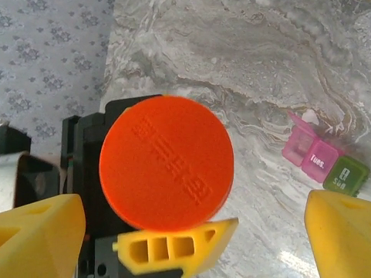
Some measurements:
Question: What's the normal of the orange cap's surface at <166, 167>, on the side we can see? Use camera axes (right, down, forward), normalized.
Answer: (-0.01, -0.19, -0.98)

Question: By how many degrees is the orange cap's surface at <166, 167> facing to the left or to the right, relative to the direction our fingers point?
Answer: 2 degrees right

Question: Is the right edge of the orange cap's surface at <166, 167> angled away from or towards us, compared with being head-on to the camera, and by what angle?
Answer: 4 degrees towards

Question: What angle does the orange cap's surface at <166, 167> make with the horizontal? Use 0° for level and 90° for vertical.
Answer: 47 degrees

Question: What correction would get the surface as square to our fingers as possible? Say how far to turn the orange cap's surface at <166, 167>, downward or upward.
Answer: Turn it 45 degrees down

